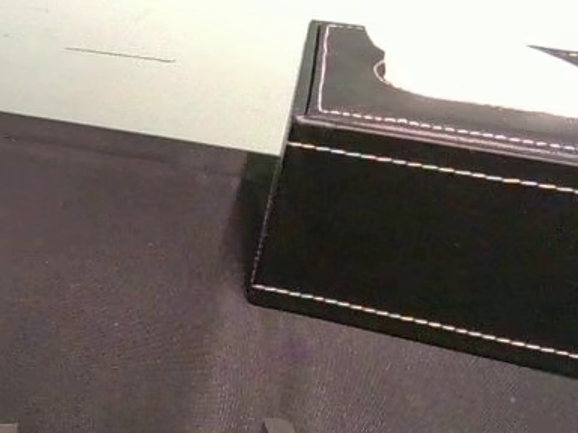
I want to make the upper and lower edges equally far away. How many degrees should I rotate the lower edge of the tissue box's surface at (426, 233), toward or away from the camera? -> turn it toward the camera by 35 deg
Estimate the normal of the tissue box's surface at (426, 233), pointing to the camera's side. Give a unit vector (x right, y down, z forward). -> x=-0.07, y=0.55, z=-0.83
